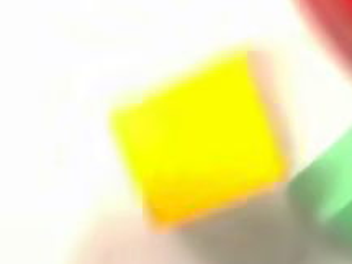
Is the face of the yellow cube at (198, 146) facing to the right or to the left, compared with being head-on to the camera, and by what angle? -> Right by 12°.
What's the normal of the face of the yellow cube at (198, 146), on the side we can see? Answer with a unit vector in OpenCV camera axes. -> x=0.18, y=-0.04, z=-0.98
